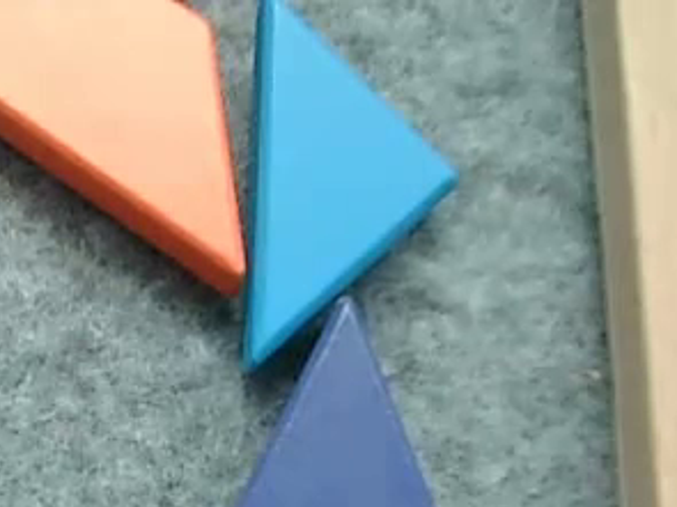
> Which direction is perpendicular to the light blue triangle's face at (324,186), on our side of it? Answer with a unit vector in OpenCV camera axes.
[0.19, -0.33, -0.92]
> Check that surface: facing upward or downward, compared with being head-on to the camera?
upward
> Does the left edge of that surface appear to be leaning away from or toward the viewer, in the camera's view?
toward the viewer
